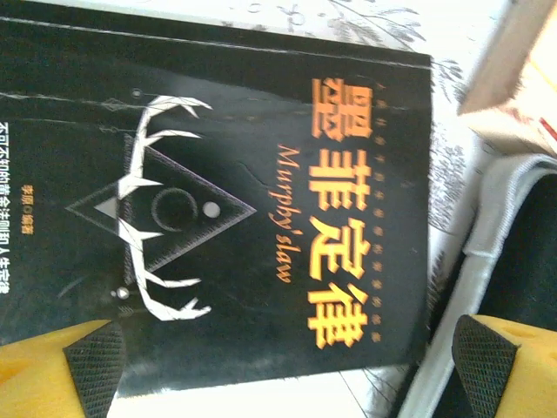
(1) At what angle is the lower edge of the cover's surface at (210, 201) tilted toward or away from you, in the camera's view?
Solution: away from me by 1°
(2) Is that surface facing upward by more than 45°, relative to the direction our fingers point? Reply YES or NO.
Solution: NO
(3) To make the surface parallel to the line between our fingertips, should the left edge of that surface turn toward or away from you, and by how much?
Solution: turn it away from me by 15°
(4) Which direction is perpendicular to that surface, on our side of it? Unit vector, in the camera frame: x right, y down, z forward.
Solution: x=0.24, y=0.03, z=-0.97
